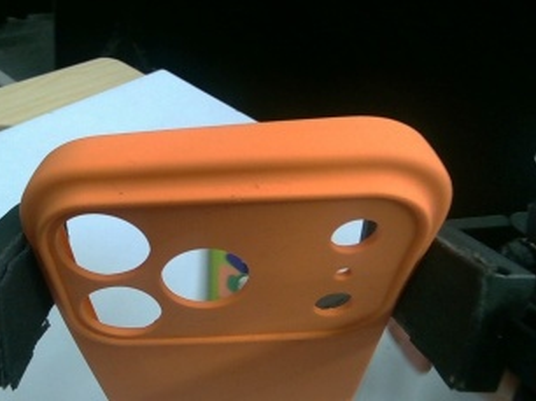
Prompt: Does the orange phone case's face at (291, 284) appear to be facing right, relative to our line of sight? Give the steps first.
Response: Normal (right, down, forward): (0.16, 0.61, -0.77)
Result: yep

